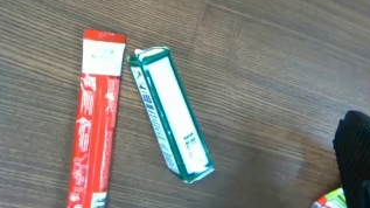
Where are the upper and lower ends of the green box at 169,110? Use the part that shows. 145,46 and 195,181
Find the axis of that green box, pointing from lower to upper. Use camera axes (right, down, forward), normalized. x=-0.34, y=-0.91, z=-0.25
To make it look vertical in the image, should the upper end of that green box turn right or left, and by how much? turn it 21° right
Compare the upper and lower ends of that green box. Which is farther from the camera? the lower end
